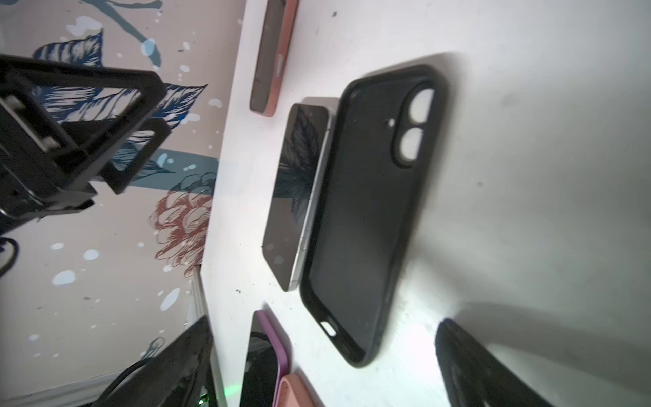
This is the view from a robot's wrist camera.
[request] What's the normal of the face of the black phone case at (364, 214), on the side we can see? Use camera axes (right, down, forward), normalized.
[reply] x=-0.79, y=-0.07, z=-0.61
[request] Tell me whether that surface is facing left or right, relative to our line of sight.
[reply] Left.
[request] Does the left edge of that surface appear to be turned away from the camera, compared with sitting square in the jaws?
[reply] Yes.
